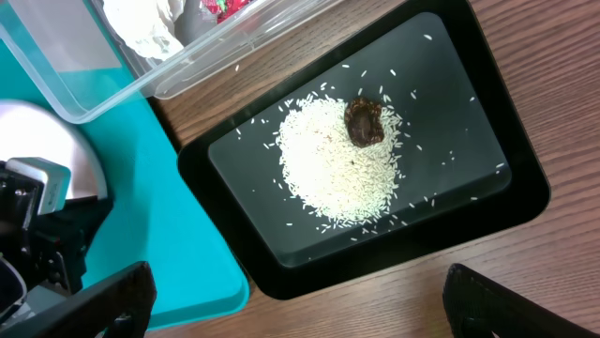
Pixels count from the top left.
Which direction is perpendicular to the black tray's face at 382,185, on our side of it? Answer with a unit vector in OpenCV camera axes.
(-0.23, 0.35, -0.91)

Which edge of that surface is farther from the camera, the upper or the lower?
lower

